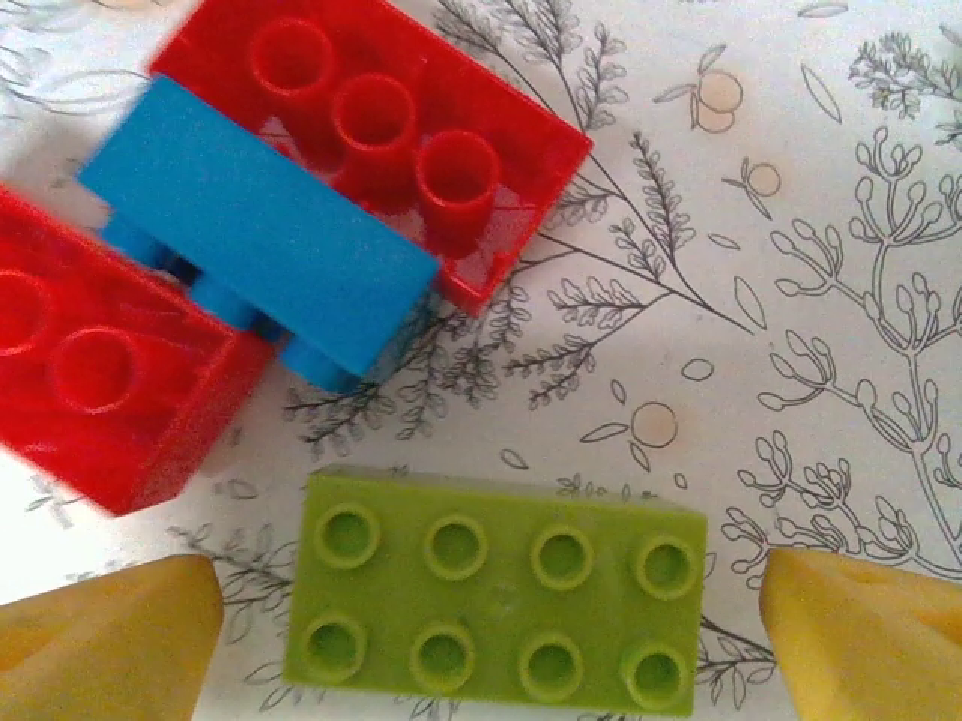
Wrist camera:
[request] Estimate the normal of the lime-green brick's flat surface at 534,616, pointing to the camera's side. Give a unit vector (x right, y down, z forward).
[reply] x=0.02, y=-0.10, z=-1.00
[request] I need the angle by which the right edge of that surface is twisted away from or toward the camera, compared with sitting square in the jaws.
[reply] away from the camera by 1°
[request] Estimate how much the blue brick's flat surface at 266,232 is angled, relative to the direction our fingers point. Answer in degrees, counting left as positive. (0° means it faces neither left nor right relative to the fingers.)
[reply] -3
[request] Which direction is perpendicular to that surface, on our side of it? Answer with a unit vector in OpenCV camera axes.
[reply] x=0.04, y=-0.06, z=-1.00
